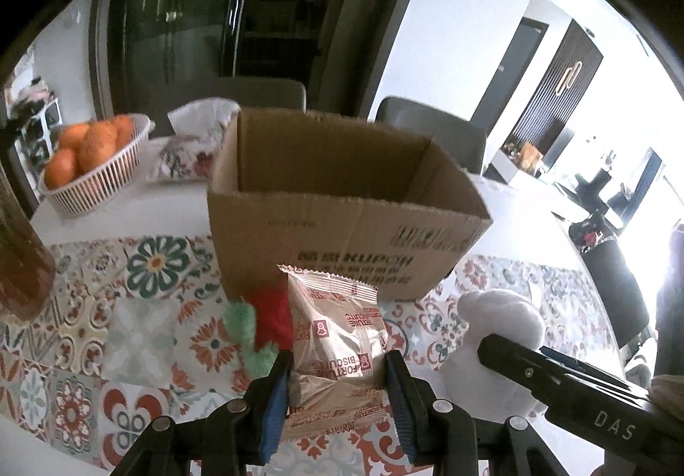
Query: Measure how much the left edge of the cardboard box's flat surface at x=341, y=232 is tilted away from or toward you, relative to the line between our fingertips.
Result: 7° toward
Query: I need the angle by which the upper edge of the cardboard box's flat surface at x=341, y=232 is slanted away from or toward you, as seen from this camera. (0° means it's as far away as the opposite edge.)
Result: 49° toward
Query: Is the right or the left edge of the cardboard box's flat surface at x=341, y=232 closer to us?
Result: Left
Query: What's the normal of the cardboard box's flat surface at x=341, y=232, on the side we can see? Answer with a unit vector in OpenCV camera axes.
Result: [0.14, 0.76, -0.64]
